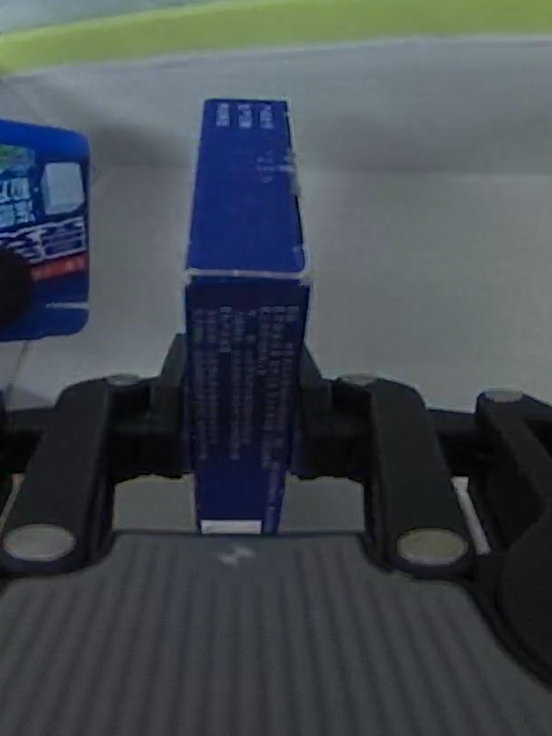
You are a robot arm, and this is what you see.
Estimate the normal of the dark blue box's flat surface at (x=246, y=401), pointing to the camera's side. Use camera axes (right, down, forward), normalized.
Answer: (0.08, 0.73, -0.68)
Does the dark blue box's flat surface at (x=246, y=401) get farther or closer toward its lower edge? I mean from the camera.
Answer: Farther.
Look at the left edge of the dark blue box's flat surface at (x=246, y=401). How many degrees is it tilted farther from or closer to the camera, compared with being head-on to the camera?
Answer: 4 degrees closer.
